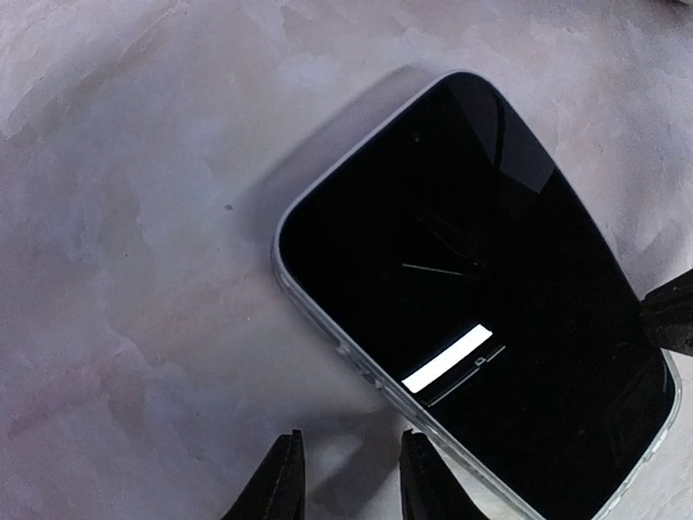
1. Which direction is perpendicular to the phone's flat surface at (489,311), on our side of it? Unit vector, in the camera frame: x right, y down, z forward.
x=0.12, y=-0.04, z=-0.99
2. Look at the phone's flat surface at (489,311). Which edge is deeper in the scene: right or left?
the right edge
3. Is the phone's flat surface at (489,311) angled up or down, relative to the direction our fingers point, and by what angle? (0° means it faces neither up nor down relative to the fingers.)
28 deg up
